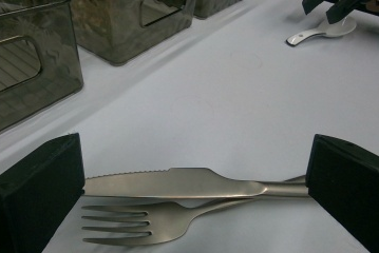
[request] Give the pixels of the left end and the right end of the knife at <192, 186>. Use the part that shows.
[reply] <84, 182> and <307, 189>
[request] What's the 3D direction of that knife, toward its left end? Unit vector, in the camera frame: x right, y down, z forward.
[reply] x=-0.96, y=-0.08, z=-0.26
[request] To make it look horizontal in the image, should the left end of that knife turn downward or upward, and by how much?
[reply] Turn it down by 2°
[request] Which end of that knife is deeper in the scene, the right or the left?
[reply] Right
